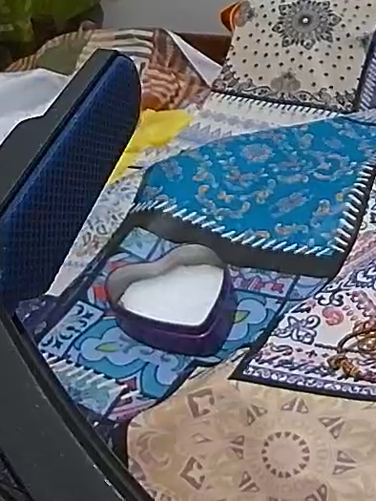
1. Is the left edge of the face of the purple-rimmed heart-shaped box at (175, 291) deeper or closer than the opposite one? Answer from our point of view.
deeper
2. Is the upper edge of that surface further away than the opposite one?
yes
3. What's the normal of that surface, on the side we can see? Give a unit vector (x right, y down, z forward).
x=-0.21, y=-0.69, z=-0.69
